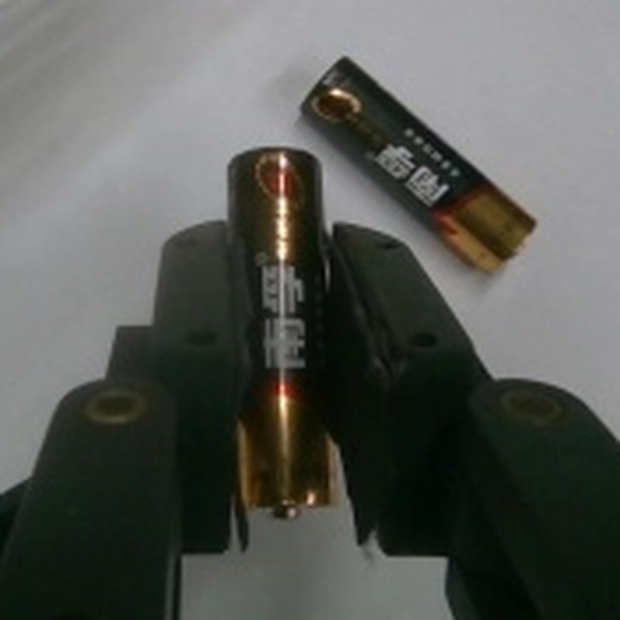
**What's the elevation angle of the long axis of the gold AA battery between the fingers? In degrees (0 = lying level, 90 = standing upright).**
0 degrees

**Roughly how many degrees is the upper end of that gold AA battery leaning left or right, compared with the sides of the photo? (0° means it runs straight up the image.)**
1 degree left

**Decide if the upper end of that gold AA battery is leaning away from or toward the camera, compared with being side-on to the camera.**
away

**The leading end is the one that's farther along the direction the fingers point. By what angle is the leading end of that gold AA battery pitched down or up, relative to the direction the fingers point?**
52 degrees up

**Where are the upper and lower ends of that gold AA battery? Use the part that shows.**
<280, 148> and <284, 516>

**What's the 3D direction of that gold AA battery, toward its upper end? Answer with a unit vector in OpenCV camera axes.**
(-0.02, -0.96, 0.27)

